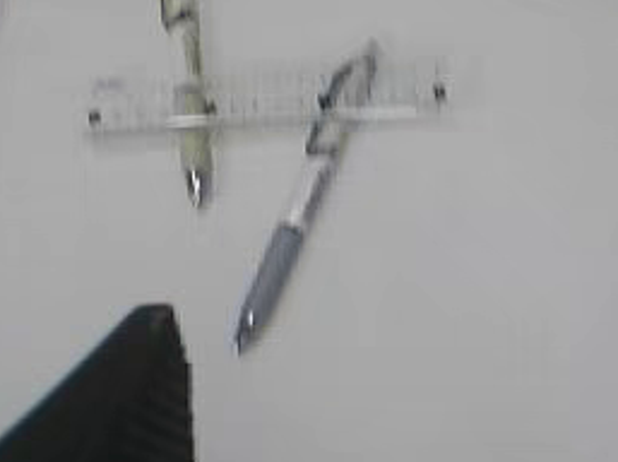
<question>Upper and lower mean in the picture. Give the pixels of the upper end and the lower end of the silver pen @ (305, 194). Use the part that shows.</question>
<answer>(367, 40) and (241, 354)</answer>
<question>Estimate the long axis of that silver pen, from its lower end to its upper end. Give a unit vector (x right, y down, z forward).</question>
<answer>[0.35, -0.91, 0.22]</answer>
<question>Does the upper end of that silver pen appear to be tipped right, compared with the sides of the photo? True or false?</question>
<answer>True.</answer>
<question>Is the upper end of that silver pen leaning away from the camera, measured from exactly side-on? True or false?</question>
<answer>True.</answer>
